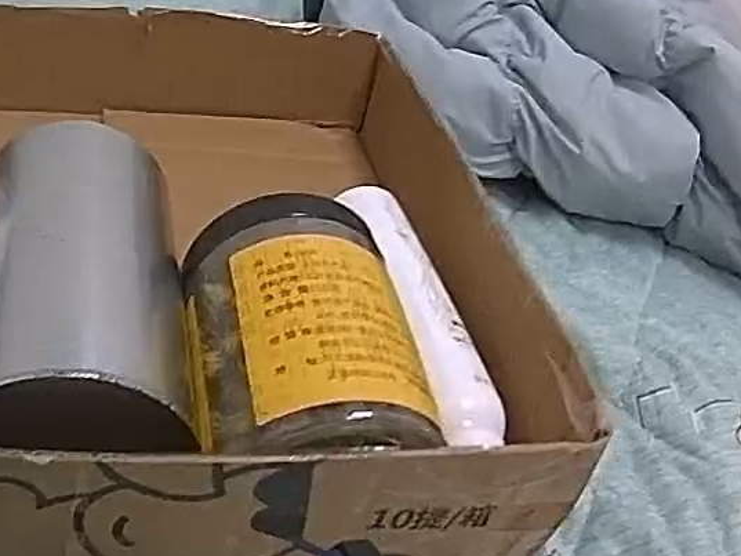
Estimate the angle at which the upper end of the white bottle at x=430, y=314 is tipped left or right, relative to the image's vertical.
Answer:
23 degrees left
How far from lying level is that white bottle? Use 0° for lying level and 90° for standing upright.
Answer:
2 degrees
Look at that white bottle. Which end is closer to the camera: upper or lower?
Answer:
the lower end
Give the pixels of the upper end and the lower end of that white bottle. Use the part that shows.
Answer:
x=367, y=179 and x=485, y=452
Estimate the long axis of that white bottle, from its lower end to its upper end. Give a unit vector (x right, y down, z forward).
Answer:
x=-0.26, y=-0.62, z=0.74
